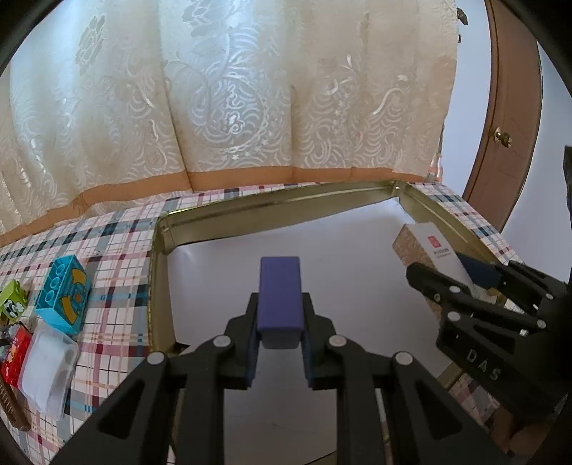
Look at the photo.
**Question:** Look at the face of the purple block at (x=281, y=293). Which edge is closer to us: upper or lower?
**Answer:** Lower

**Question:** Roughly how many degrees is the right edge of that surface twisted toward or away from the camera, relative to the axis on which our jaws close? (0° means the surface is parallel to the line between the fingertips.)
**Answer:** 2 degrees toward

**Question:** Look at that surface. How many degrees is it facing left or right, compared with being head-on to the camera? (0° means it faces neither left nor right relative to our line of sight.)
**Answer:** 0 degrees

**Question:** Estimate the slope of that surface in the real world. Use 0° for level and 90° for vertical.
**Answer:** 11 degrees

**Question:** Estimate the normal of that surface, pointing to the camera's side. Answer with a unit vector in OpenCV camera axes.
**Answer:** x=0.01, y=-0.64, z=-0.77

